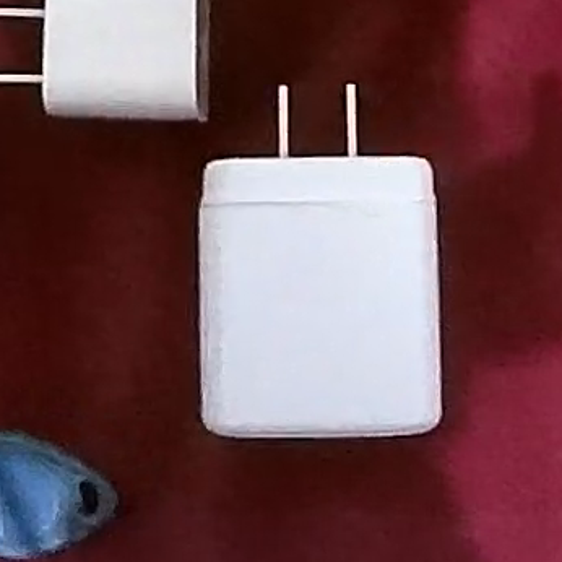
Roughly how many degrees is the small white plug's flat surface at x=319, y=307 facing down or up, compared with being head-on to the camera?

0 deg

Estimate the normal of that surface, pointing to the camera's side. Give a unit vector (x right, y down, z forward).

[-0.01, -0.02, -1.00]

